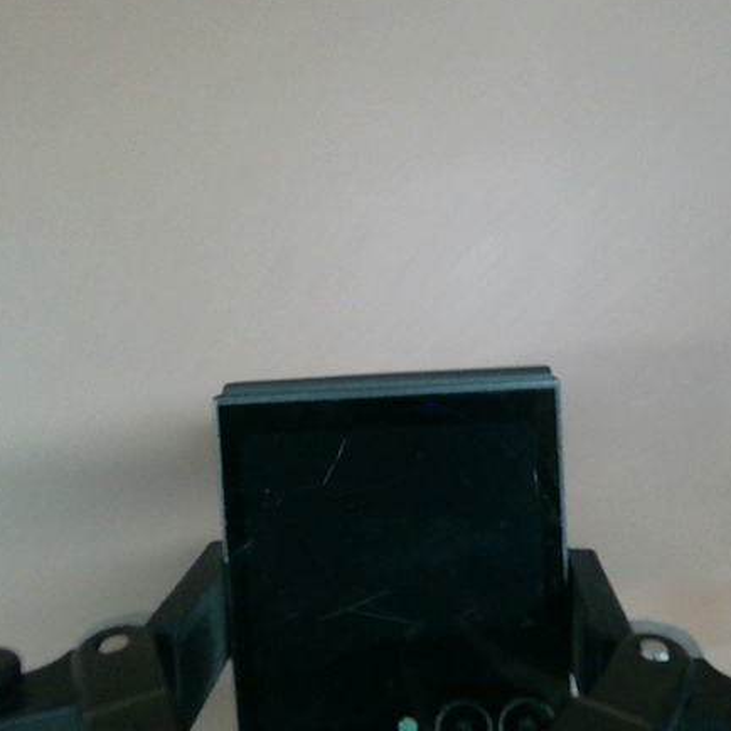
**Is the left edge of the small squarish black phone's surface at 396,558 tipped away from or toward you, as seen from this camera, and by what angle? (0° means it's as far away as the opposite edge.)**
away by 4 degrees

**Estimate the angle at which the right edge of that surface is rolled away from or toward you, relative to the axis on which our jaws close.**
0 degrees

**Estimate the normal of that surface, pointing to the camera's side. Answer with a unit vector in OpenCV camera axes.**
x=-0.12, y=0.04, z=-0.99

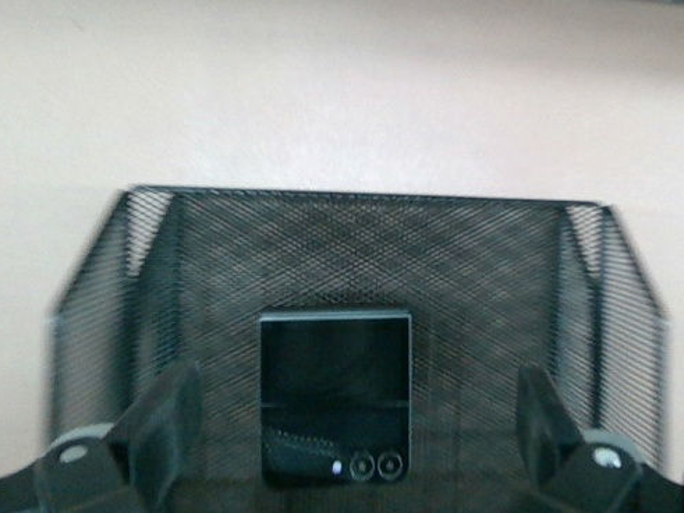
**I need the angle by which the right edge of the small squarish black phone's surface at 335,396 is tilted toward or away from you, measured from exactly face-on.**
toward by 5 degrees

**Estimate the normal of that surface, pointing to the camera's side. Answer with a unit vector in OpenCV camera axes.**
x=-0.07, y=-0.06, z=-1.00

